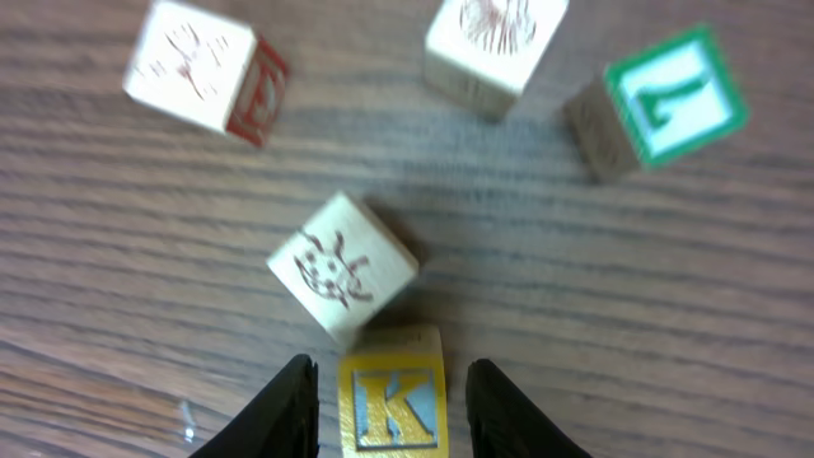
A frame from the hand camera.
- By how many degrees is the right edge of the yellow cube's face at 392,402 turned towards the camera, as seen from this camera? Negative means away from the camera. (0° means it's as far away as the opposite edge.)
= 4
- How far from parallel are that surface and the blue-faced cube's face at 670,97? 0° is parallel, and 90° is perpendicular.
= 7 degrees.
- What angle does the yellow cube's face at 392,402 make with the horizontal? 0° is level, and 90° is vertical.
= 7 degrees.
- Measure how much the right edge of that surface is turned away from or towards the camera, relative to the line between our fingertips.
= Towards the camera by 2 degrees.
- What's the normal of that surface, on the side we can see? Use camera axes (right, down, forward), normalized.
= x=-0.03, y=-0.12, z=-0.99
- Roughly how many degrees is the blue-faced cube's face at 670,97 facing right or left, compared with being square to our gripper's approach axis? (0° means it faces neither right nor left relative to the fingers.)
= Left by 3 degrees.
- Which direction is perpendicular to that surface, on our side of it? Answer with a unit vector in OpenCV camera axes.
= x=-0.05, y=0.01, z=-1.00
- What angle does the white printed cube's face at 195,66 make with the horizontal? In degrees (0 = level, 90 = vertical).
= 0 degrees.
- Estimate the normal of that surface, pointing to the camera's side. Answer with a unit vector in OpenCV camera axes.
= x=-0.04, y=0.01, z=-1.00
